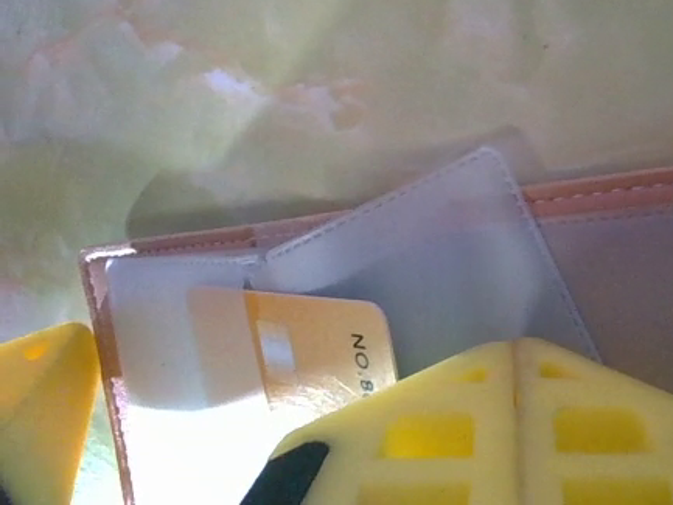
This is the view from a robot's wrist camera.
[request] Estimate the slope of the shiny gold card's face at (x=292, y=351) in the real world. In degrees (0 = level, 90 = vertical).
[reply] 2 degrees
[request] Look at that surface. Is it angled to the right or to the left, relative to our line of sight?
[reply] left
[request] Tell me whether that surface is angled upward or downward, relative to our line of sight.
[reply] down
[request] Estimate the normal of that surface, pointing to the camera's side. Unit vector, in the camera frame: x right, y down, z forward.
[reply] [-0.64, 0.26, -0.72]
